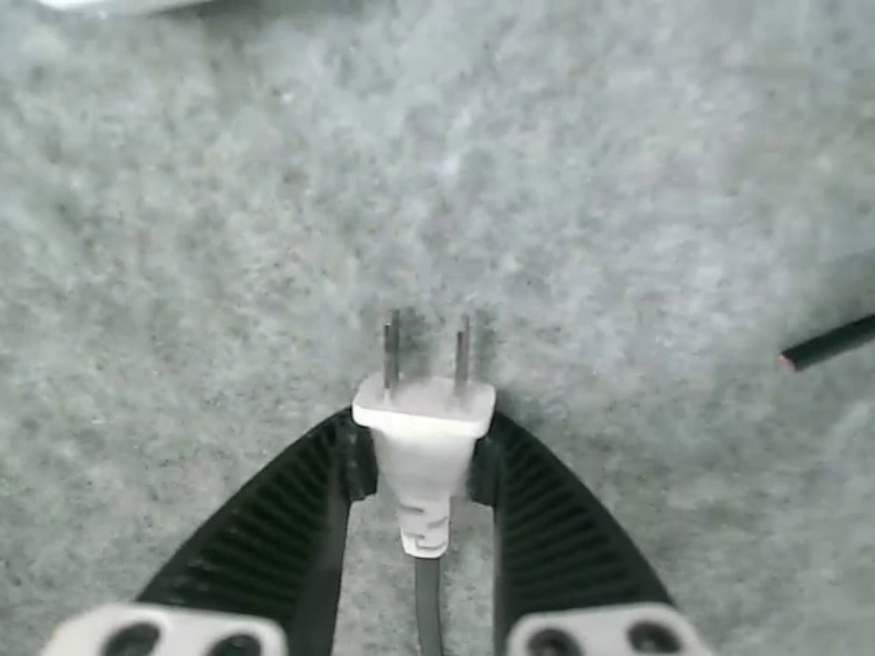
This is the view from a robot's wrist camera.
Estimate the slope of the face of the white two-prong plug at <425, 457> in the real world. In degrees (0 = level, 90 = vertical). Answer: 9 degrees
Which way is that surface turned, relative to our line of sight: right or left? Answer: Left
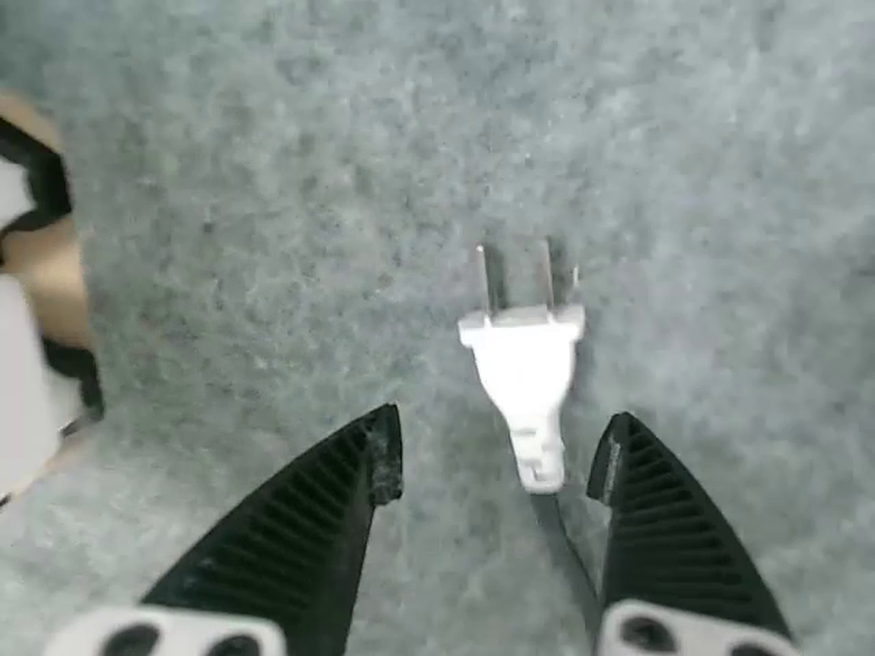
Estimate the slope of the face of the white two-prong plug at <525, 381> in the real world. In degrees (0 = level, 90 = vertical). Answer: 1 degree
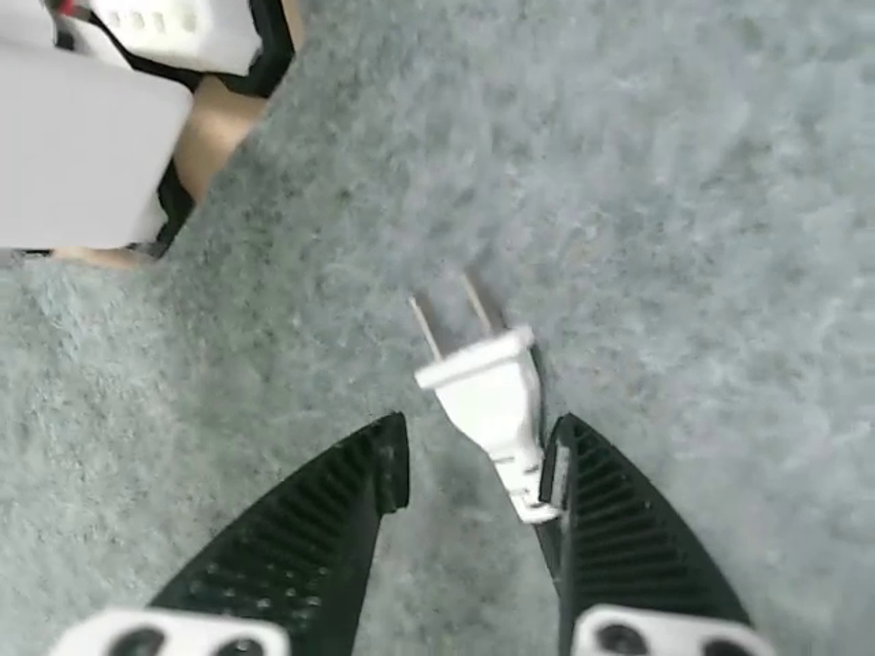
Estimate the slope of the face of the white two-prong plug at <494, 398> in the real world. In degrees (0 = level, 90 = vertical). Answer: 2 degrees
